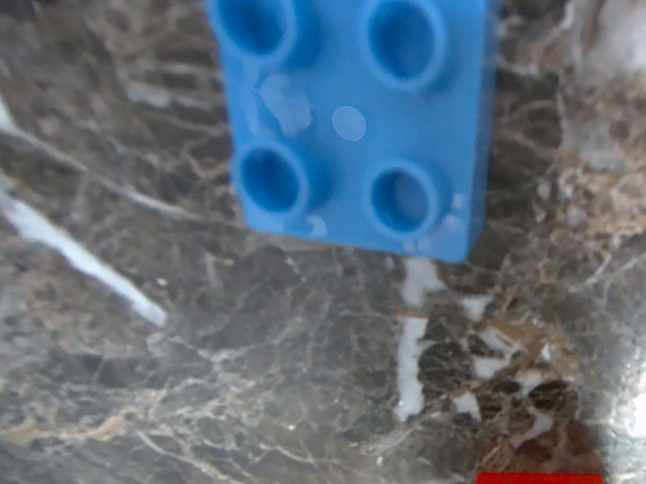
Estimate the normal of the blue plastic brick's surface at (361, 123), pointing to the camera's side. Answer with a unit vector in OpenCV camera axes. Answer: (-0.43, 0.27, -0.86)
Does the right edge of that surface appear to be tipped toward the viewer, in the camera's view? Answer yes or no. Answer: yes
